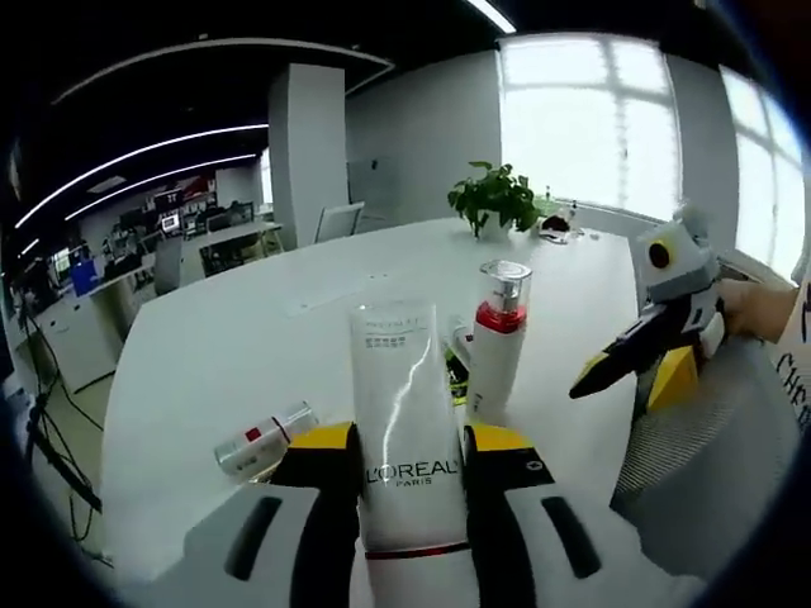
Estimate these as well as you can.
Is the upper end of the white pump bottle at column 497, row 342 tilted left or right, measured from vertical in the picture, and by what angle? Right by 11 degrees
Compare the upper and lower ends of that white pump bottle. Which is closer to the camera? Upper
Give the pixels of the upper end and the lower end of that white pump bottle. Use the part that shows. column 510, row 260 and column 479, row 421
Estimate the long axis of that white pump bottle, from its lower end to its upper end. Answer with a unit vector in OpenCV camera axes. (0.02, -0.93, -0.37)
